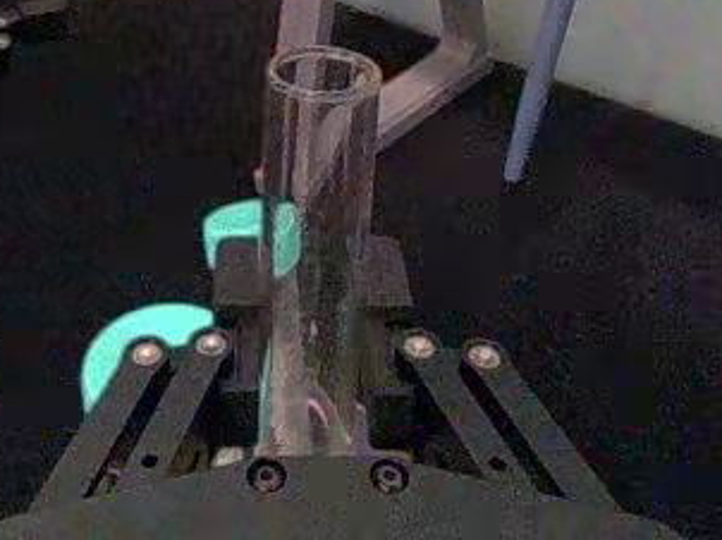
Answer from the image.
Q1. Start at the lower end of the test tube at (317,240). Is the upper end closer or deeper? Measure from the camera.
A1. closer

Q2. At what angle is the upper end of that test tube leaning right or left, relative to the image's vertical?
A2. 2° right

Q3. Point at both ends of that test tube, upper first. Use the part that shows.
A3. (322,46) and (311,457)

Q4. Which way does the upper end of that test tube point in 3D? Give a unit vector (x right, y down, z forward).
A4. (0.05, -0.85, -0.52)

